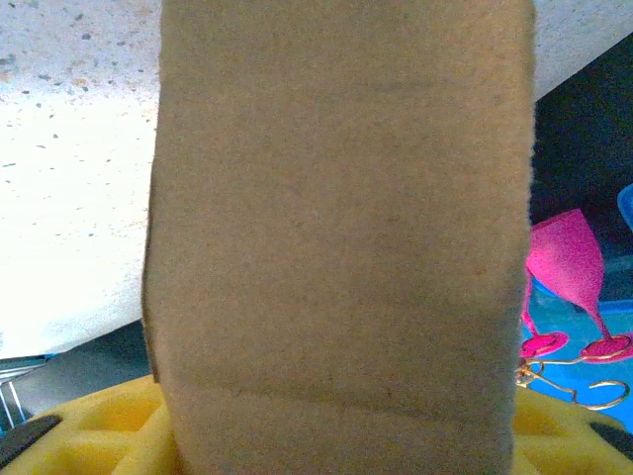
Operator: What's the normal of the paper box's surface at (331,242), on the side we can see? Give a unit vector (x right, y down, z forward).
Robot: [-0.21, -0.01, -0.98]
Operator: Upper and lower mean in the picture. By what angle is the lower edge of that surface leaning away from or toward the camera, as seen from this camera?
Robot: 0°
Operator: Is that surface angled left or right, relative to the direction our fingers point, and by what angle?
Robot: left by 12°
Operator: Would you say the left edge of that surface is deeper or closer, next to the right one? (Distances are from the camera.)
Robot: deeper
